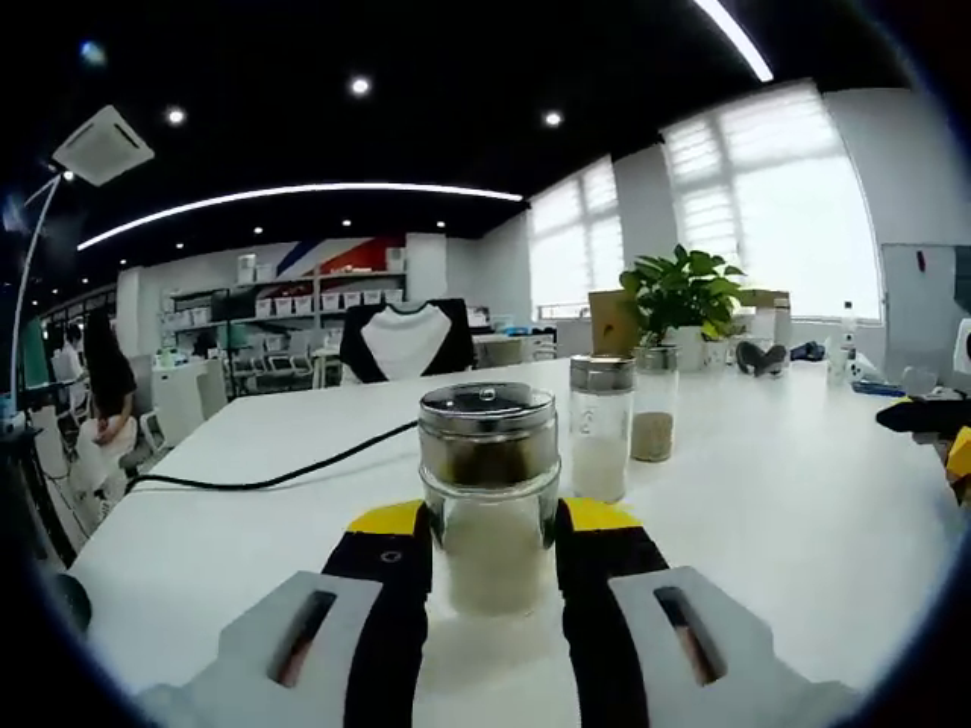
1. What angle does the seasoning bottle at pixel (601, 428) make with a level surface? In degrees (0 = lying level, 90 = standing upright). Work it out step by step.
Ends: upper (602, 354); lower (597, 501)
Axis, lower to upper (right, down, forward): [-0.06, -0.99, -0.13]
Up: [-0.05, -0.99, -0.14]
Result: 89°
